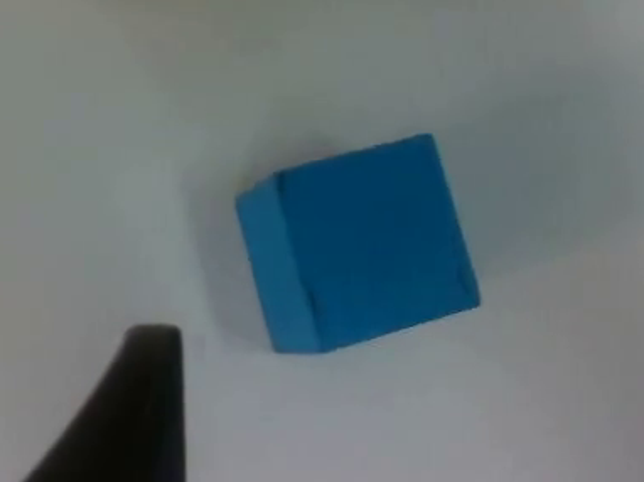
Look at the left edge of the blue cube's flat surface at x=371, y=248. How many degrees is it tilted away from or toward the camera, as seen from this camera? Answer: 19° toward the camera
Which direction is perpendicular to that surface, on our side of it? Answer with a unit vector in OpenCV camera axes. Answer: x=0.28, y=-0.09, z=-0.96
